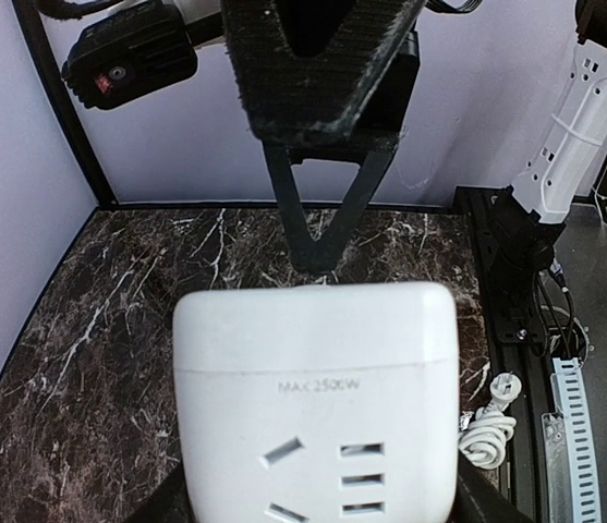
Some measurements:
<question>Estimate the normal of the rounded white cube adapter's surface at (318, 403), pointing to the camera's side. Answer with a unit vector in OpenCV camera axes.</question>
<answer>(-0.04, -0.13, -0.99)</answer>
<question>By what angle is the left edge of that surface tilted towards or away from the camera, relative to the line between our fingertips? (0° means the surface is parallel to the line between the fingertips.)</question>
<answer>1 deg towards</answer>
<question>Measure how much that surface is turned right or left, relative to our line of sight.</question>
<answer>0 deg</answer>
